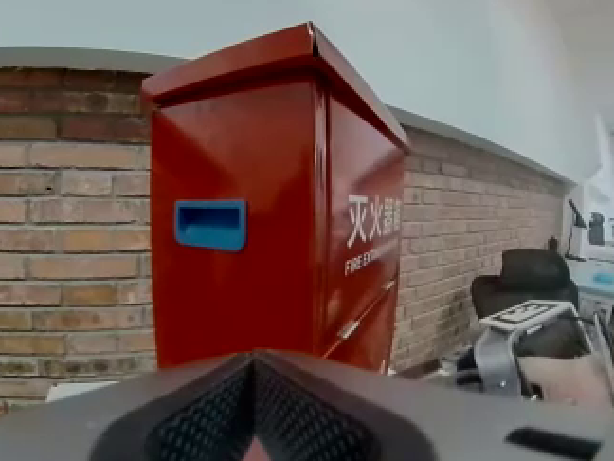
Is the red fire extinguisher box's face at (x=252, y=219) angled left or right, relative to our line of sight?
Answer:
left
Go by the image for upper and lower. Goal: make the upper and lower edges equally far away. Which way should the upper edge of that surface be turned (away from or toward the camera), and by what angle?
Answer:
turn it away from the camera by 3 degrees
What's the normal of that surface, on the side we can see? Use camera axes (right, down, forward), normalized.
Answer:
(-0.44, 0.08, -0.90)
